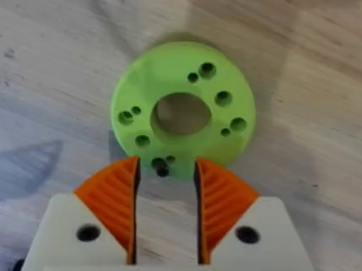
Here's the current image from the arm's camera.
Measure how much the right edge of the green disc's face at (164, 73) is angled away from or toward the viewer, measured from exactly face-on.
toward by 6°
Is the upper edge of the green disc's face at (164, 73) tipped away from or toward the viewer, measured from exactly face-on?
toward
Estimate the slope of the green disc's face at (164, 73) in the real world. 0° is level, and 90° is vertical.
1°
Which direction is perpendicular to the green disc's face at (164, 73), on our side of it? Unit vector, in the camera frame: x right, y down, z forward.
x=-0.06, y=0.45, z=-0.89
